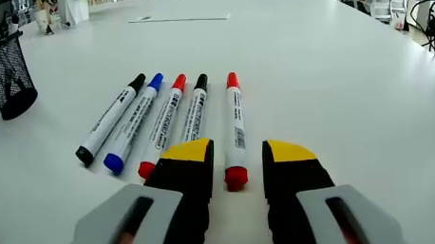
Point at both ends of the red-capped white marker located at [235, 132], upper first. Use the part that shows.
[233, 72] and [236, 191]

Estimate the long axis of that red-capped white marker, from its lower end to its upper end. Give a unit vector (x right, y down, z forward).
[0.06, -0.68, 0.73]

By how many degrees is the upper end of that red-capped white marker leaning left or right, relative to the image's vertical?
1 degree left

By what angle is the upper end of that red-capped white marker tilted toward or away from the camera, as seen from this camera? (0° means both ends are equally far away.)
49 degrees away from the camera

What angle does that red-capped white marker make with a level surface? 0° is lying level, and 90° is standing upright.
1 degree

